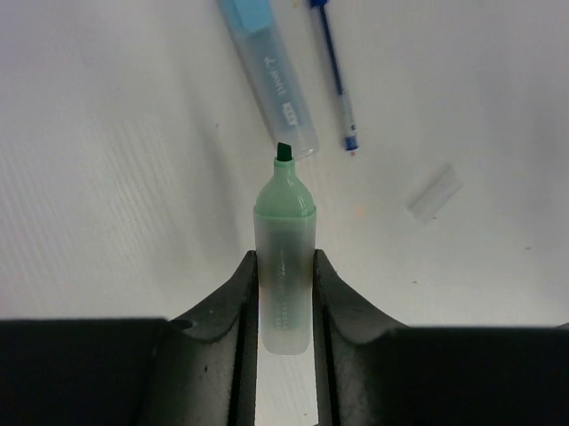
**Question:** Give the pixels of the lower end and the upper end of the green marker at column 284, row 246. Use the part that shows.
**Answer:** column 284, row 354 and column 284, row 143

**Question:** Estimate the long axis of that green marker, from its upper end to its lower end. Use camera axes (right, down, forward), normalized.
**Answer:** [0.00, 0.87, 0.50]

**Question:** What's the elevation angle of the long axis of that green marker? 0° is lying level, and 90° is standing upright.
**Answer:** 14°

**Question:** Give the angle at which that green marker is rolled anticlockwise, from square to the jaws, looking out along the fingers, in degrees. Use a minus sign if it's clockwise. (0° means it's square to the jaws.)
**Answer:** -1

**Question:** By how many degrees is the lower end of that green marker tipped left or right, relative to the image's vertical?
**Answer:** 0°

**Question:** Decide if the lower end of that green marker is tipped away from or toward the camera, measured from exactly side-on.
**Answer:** Away

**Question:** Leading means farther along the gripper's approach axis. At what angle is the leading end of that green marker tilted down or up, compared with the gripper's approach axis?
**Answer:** 70° up

